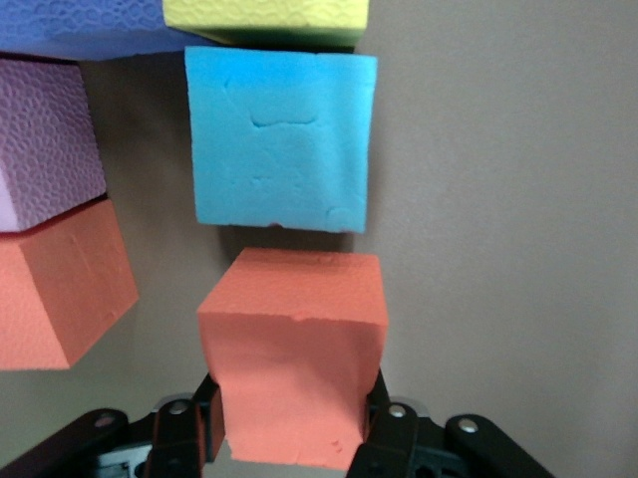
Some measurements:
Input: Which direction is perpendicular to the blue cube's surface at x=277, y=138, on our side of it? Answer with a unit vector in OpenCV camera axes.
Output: (-0.06, 0.36, -0.93)
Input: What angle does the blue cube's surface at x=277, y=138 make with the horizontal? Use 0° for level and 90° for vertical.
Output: 0°.
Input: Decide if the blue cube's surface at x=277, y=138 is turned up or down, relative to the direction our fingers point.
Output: Down.
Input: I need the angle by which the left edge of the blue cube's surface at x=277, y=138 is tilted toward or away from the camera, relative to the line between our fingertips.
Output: Away by 3°.
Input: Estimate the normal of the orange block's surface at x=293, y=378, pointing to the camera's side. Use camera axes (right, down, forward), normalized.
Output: (-0.09, 0.36, -0.93)
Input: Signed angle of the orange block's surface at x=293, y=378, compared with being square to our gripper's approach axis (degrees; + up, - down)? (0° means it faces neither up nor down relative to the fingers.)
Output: -17
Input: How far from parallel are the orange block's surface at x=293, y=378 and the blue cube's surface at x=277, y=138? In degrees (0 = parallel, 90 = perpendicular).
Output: 2°.
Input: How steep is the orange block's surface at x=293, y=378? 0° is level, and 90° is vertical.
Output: 2°.
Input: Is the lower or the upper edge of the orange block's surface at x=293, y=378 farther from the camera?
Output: Lower.
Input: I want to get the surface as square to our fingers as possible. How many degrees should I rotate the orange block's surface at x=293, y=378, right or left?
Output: Turn it right by 5°.
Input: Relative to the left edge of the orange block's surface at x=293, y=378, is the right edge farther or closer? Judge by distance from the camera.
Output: Closer.
